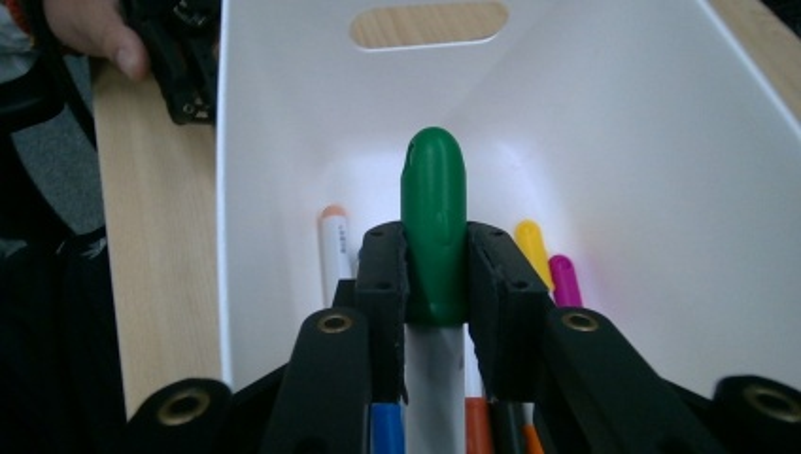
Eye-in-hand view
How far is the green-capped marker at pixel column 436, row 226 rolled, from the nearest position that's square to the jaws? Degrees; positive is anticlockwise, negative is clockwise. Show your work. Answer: Ends: upper column 436, row 127; lower column 435, row 326
Axis, lower to upper (right, down, forward): x=0.02, y=-0.97, z=0.24
Fingers: x=-0.01, y=-0.31, z=0.95
Result: -1
